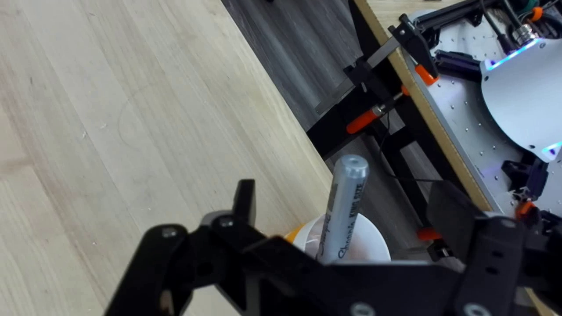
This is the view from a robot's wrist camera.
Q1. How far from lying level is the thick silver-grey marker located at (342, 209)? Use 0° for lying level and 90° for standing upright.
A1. 52°.

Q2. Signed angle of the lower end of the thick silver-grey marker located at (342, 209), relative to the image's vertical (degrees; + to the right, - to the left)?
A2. -13

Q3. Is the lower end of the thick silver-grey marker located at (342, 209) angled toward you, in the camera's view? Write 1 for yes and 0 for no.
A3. 0

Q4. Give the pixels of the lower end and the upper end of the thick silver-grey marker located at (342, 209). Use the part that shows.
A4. (329, 265) and (354, 154)

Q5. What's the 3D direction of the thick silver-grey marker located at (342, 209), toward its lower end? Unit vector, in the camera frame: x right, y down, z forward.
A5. (-0.08, 0.85, 0.52)

